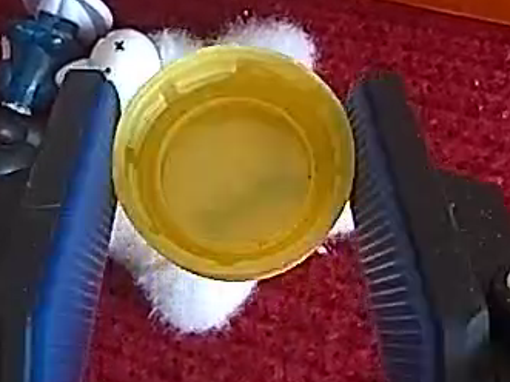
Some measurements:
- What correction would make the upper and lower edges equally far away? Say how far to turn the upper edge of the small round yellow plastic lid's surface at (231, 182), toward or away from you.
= turn it toward me by 7 degrees
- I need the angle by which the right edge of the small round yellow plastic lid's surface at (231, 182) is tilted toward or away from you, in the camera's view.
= toward by 9 degrees
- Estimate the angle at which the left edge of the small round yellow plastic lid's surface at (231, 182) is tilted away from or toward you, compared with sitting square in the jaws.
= away by 10 degrees
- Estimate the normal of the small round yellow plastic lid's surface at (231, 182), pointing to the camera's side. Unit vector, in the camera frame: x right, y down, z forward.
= (-0.14, -0.12, -0.98)
